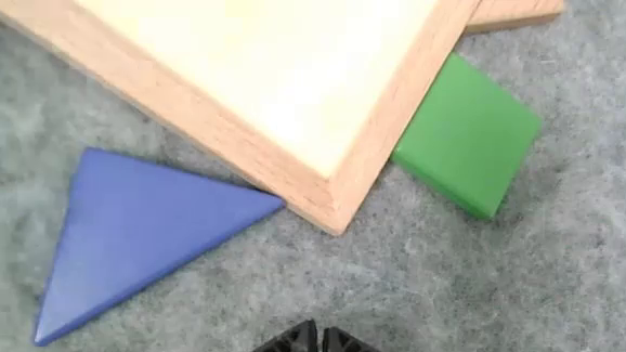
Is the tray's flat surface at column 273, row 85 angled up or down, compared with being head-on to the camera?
Up
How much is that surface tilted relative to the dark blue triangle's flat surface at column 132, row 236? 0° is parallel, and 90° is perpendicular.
6°
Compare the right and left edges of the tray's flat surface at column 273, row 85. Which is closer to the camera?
Left
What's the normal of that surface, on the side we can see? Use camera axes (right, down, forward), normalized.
(0.25, -0.23, -0.94)
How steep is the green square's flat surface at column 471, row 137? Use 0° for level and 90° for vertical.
3°
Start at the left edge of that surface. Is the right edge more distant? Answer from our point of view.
Yes
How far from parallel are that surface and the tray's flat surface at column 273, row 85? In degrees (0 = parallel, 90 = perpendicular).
5°
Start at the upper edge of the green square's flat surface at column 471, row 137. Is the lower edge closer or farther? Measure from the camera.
Closer
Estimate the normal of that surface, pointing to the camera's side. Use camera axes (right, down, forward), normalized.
(0.15, -0.22, -0.96)
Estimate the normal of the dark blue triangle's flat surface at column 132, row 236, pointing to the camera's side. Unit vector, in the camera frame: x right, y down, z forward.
(0.19, -0.14, -0.97)
